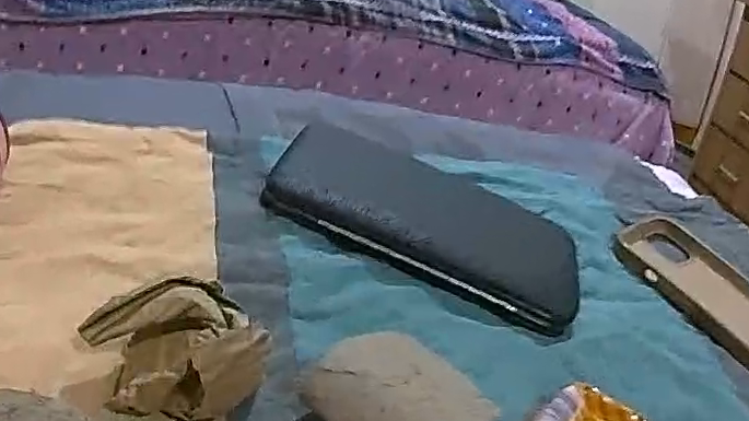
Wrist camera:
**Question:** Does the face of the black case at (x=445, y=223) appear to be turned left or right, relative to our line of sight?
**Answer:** right

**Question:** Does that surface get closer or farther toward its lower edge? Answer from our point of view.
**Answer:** closer

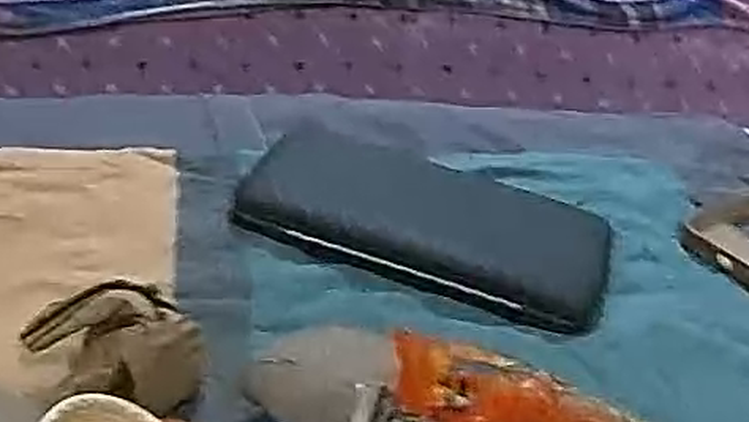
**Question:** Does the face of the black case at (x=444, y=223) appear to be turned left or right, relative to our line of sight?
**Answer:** right

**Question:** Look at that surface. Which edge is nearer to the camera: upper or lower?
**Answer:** lower

